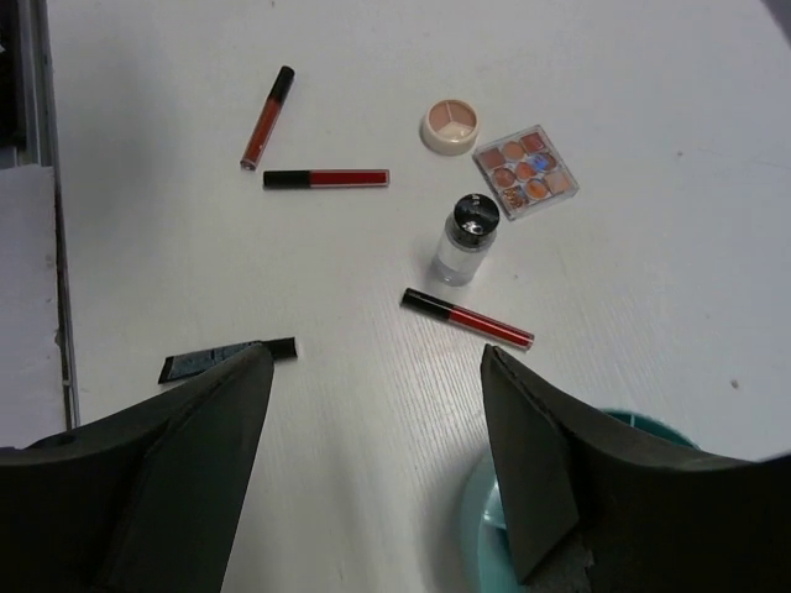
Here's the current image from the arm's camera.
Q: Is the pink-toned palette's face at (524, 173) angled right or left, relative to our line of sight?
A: right
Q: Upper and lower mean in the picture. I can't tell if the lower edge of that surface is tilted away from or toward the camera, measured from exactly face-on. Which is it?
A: toward the camera
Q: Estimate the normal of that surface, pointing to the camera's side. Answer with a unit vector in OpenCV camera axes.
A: x=0.09, y=-0.30, z=-0.95
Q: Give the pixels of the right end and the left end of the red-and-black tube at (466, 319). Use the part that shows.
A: (532, 342) and (403, 296)
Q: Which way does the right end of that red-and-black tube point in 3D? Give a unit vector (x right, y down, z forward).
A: x=0.94, y=0.34, z=-0.05
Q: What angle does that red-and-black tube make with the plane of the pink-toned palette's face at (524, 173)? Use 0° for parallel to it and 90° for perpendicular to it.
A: 2°
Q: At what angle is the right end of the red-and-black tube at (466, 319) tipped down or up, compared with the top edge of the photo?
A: down by 20°
